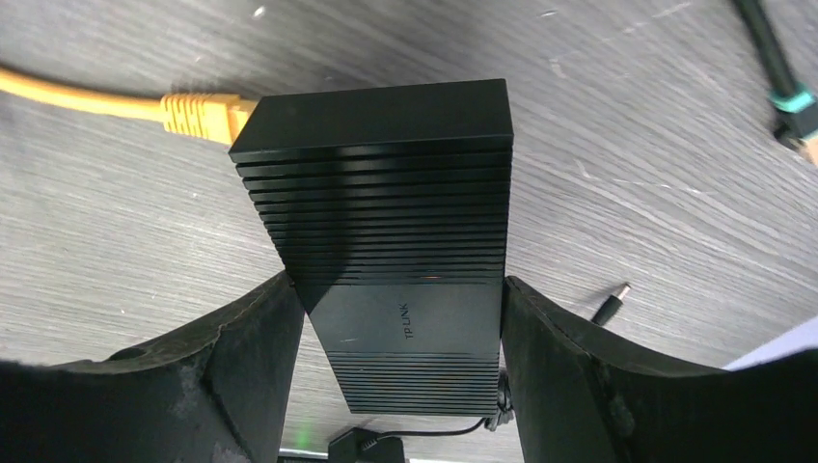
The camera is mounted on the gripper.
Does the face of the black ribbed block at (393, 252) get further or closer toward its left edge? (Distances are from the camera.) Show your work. Normal (right, down, forward): x=-0.07, y=0.70, z=-0.71
Result: further
